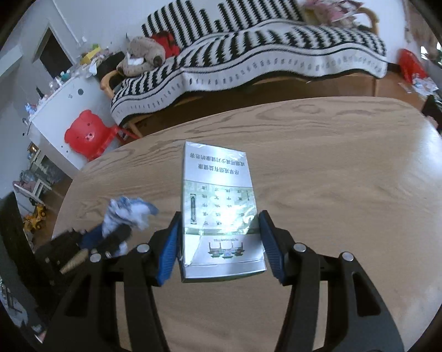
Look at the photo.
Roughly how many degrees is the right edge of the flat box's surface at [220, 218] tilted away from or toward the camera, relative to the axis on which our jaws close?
20° away from the camera.
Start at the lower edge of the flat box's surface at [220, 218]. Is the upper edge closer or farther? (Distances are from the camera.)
Farther.
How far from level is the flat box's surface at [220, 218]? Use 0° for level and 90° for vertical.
40°.
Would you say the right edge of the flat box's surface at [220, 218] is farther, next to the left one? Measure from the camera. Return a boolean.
True
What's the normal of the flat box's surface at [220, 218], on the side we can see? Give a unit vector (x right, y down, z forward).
x=0.34, y=-0.53, z=-0.77
